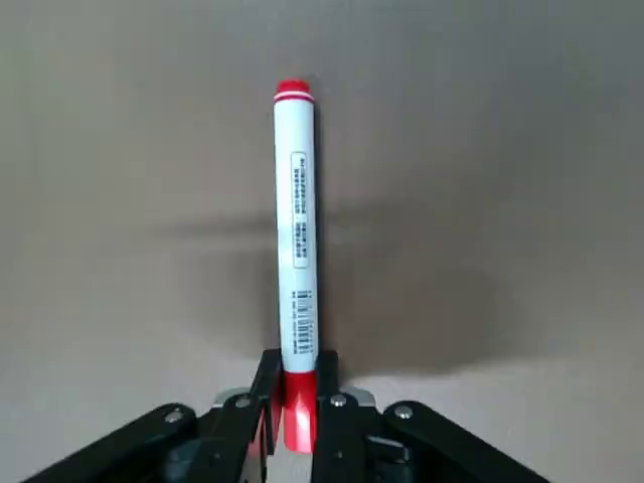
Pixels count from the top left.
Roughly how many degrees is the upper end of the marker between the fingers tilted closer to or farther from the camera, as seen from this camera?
0°.
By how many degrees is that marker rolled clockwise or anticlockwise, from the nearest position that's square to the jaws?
Anticlockwise by 1°.
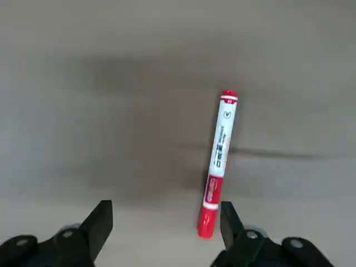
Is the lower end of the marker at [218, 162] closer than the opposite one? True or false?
False.
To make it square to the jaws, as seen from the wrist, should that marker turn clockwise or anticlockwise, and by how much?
Turn it anticlockwise by 8°.
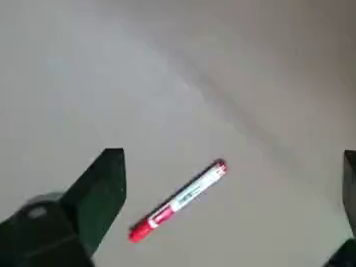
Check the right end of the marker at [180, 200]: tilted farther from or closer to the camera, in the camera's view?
Closer.
